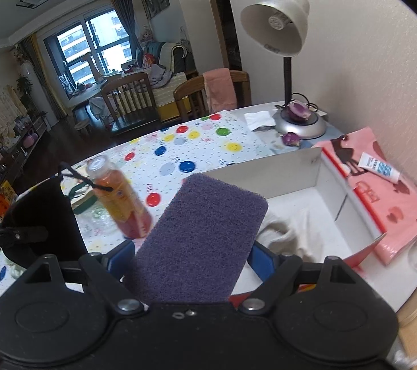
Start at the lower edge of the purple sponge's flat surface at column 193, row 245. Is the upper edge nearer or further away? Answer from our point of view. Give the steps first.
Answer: Normal (right, down, forward): x=0.04, y=-0.57, z=-0.82
Result: Further away
